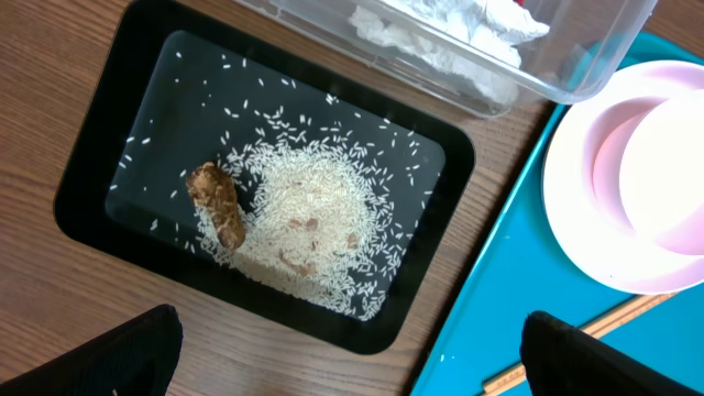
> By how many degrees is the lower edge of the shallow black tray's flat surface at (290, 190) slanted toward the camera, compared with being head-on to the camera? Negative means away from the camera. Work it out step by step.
Normal (right, down, forward): [0.03, 0.09, -1.00]
Result: -4
